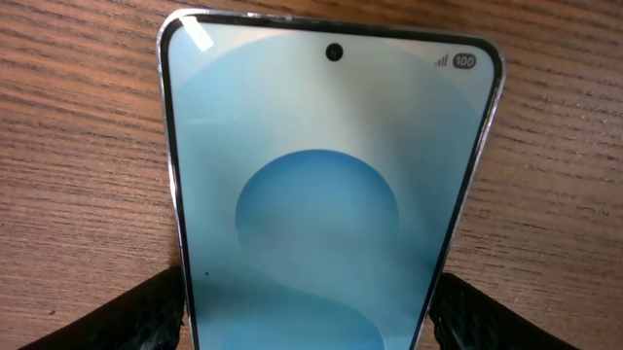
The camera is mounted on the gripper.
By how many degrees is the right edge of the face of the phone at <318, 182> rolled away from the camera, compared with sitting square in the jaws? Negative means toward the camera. 2
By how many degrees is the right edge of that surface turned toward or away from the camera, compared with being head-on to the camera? 3° away
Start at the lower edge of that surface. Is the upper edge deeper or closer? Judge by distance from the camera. closer
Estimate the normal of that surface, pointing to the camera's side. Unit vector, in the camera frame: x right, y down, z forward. x=0.03, y=0.38, z=-0.92
